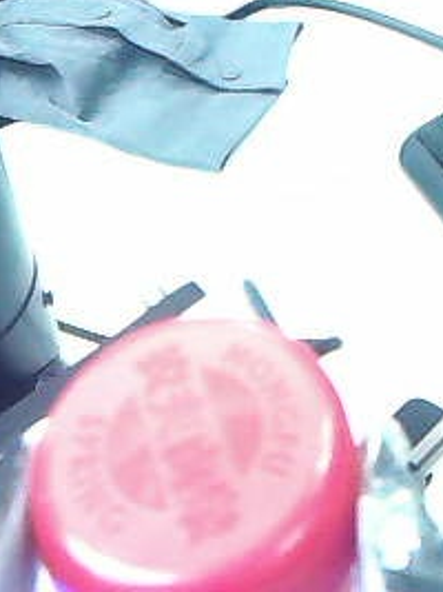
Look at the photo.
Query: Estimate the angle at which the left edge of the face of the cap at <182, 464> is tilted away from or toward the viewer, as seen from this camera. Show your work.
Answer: Normal (right, down, forward): (-0.05, -0.67, -0.74)
Result: 5° away
